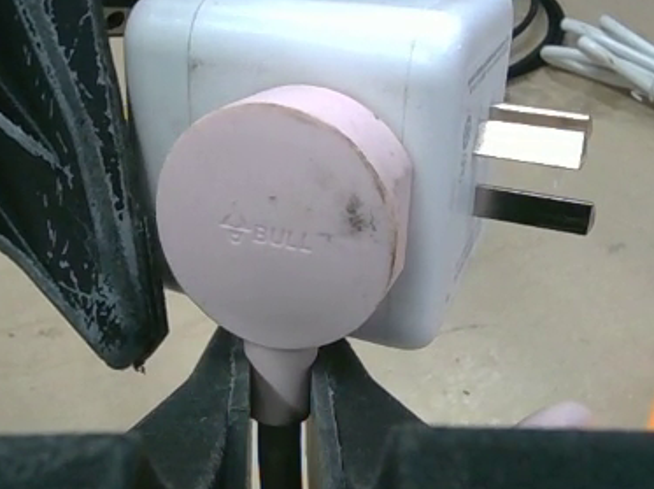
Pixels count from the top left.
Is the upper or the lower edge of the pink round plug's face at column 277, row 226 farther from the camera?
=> lower
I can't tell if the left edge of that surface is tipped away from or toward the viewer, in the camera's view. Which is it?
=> away
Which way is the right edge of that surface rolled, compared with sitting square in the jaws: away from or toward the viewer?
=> toward
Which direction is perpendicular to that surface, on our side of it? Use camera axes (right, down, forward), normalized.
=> (-0.25, 0.35, -0.90)
